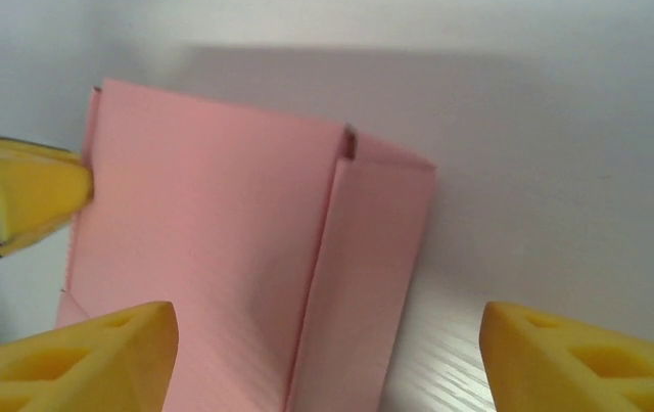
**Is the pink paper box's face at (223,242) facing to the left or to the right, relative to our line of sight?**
To the left.

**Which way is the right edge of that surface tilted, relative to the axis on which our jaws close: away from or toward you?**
Toward me.

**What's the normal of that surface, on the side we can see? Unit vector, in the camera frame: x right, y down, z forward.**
x=-0.65, y=0.01, z=-0.76

